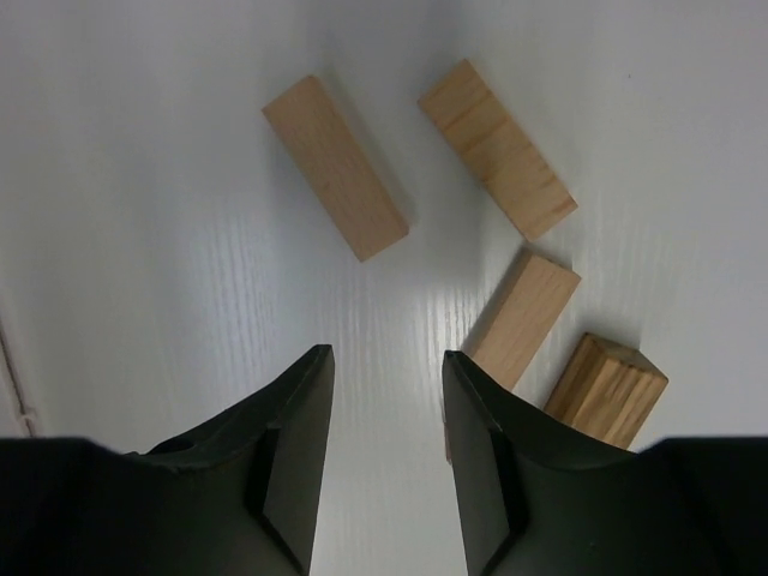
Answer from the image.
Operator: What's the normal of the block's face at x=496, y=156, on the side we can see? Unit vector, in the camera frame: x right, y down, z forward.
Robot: x=-0.06, y=0.27, z=-0.96
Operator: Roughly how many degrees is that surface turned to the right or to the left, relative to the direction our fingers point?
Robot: To the left by 3°
